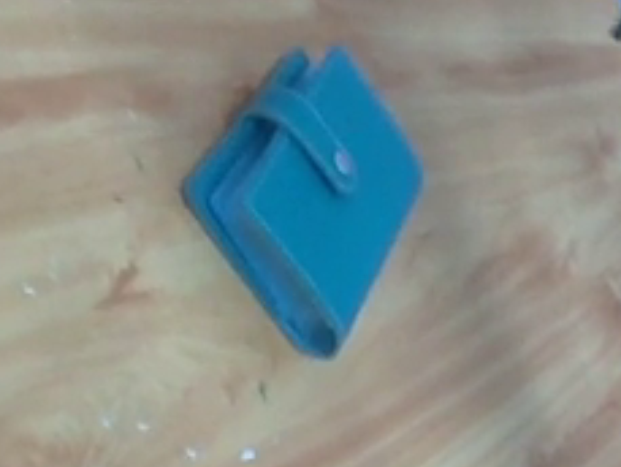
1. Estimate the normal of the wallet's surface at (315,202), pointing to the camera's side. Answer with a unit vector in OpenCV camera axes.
[0.76, -0.28, -0.59]
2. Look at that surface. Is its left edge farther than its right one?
no
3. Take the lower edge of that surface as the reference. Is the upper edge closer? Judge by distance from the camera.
no
